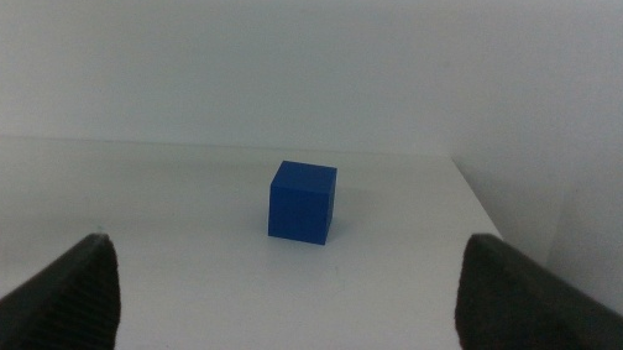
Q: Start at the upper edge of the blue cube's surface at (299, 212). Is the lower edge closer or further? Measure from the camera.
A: further
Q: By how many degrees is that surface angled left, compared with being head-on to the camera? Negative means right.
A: 12
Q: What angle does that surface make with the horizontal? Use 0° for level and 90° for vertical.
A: 84°
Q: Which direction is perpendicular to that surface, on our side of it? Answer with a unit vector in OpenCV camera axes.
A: [-0.15, 0.52, -0.84]
